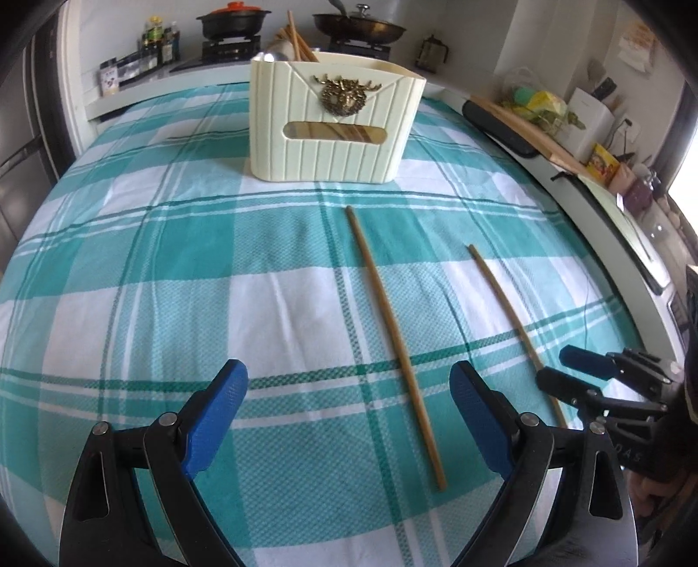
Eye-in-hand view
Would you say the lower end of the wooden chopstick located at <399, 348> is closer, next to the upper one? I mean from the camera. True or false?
True
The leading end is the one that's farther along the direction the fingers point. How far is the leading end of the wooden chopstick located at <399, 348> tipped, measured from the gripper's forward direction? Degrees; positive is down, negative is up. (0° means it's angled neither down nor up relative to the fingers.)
-42
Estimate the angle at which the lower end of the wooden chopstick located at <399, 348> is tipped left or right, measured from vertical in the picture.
Right by 19°
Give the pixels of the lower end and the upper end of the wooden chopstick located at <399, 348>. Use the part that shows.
<444, 490> and <347, 206>
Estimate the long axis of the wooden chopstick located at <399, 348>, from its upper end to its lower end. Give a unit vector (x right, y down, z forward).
[0.24, 0.81, -0.54]
